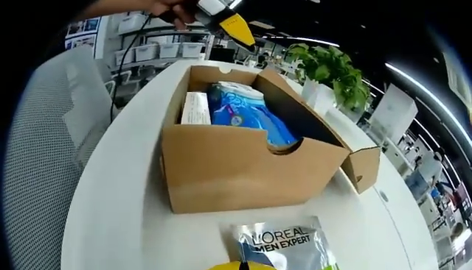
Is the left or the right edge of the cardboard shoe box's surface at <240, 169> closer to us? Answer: Left
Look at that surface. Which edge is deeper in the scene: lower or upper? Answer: Lower
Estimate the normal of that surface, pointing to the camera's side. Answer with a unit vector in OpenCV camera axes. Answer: x=0.21, y=0.53, z=-0.82
